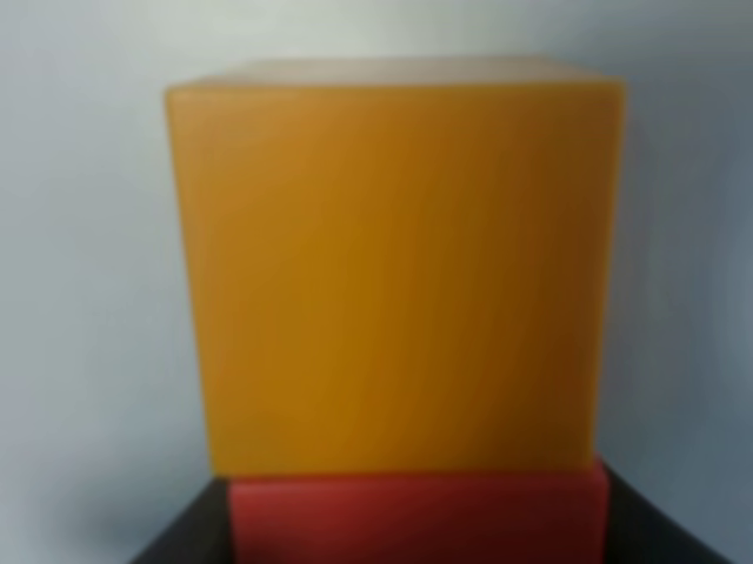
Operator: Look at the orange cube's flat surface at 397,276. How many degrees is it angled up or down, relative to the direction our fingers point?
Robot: 3 degrees up
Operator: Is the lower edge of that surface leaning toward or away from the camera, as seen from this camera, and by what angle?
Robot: 19 degrees away from the camera
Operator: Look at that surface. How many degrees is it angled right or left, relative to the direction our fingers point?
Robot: 1 degree left
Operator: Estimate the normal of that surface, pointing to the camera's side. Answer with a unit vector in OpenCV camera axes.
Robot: (-0.02, 0.33, -0.94)
